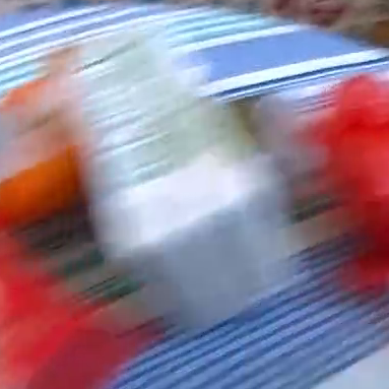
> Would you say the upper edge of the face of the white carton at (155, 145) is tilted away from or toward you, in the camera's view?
away
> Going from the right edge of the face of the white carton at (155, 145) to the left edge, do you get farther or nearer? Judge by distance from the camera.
farther
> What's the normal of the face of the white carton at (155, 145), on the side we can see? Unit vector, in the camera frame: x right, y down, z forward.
(-0.25, -0.65, -0.72)
